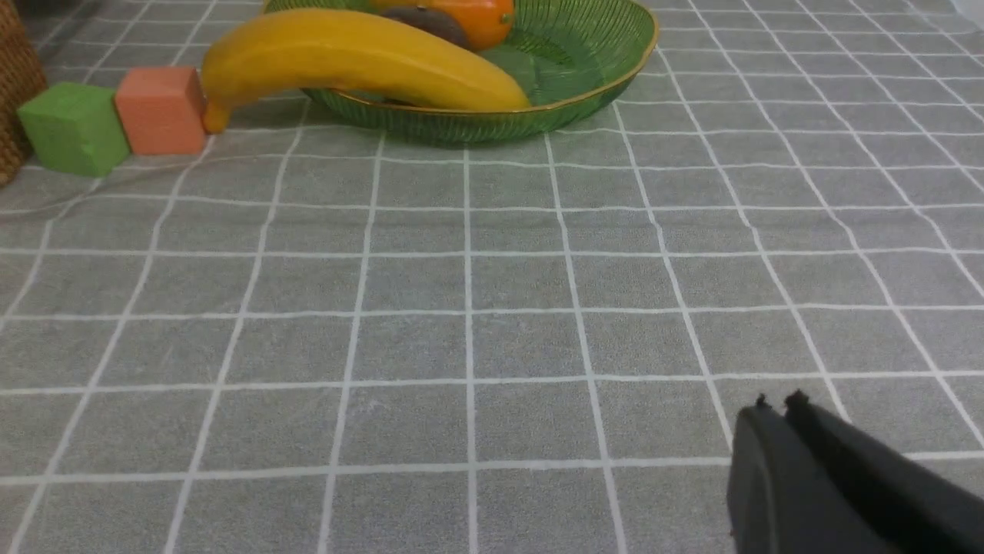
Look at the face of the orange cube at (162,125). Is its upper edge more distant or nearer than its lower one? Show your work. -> Normal (right, down, forward): (0.14, 0.64, -0.75)
Result: nearer
